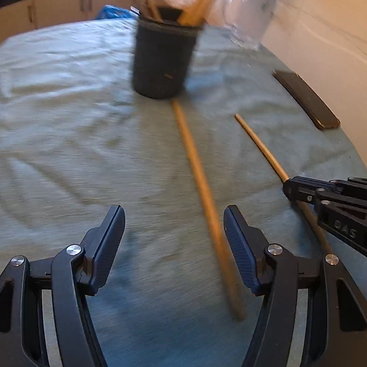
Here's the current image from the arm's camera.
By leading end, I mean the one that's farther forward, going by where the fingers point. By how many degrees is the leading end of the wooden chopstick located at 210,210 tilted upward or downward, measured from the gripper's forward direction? 40° up.
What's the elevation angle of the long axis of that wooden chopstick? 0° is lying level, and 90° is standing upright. 0°.
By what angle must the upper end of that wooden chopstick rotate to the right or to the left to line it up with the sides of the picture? Turn it 17° right.
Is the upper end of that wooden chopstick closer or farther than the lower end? Farther.
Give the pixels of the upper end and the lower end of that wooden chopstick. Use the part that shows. 173,99 and 242,320
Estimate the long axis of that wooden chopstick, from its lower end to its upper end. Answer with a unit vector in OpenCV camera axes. [-0.24, -0.87, 0.44]
